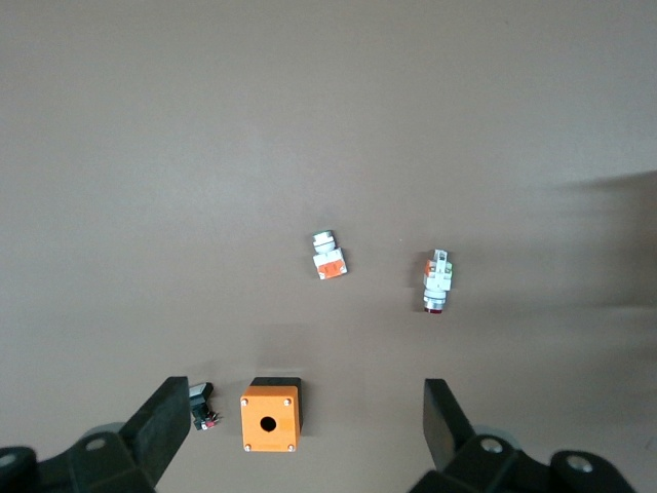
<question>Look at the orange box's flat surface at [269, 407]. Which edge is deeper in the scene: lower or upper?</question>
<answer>the lower edge</answer>
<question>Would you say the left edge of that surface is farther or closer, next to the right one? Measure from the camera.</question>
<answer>farther</answer>
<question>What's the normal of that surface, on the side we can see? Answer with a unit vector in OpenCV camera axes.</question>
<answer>x=-0.10, y=0.11, z=-0.99</answer>
